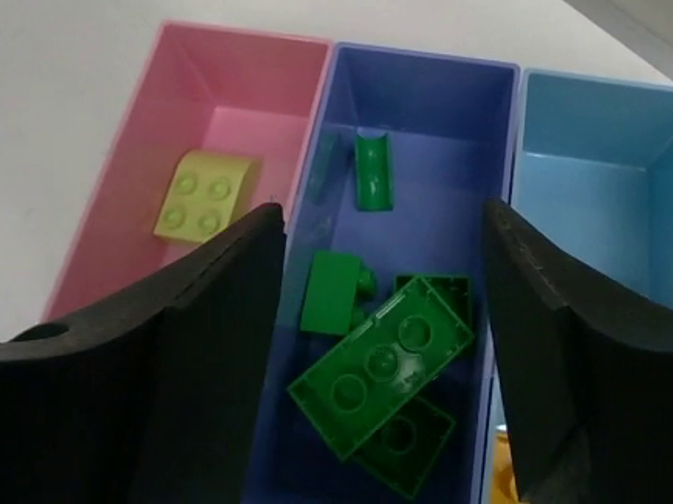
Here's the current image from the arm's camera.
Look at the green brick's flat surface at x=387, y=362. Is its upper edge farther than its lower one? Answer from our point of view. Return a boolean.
true
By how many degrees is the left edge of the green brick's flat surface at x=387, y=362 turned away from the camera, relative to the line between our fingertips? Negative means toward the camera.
-2
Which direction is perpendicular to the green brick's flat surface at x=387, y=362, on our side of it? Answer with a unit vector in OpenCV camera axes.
[-0.08, -0.31, -0.95]
